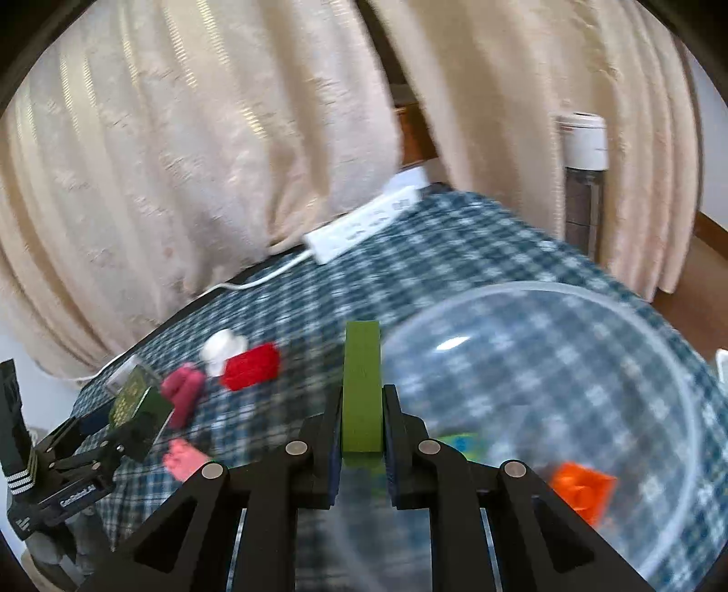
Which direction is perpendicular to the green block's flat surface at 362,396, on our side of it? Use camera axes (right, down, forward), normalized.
[-0.05, -0.71, -0.70]
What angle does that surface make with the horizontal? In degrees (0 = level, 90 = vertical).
19°
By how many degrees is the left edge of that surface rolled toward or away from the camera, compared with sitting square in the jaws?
3° away from the camera
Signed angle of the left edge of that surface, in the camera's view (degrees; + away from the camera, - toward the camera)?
3
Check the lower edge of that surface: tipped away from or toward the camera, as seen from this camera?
toward the camera
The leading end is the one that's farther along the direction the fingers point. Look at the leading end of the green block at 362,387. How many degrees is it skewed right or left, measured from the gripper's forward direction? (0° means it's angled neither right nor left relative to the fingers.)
0°
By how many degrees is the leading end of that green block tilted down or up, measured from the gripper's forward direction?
35° up
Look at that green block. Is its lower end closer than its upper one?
yes
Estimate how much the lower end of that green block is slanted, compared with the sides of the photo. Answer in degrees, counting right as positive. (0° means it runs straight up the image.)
-1
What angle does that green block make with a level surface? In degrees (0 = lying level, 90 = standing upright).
6°
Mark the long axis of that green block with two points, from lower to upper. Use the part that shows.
361,453 and 363,321
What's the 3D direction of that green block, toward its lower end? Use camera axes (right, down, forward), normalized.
[-0.01, 0.70, -0.71]
